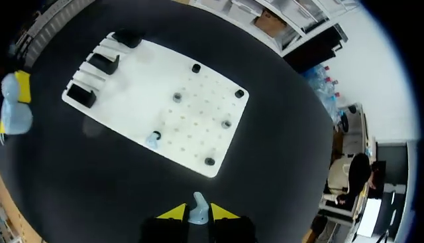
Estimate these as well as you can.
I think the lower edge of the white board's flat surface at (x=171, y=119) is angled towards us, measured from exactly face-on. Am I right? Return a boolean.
True
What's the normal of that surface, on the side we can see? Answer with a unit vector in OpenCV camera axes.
x=0.33, y=-0.21, z=-0.92
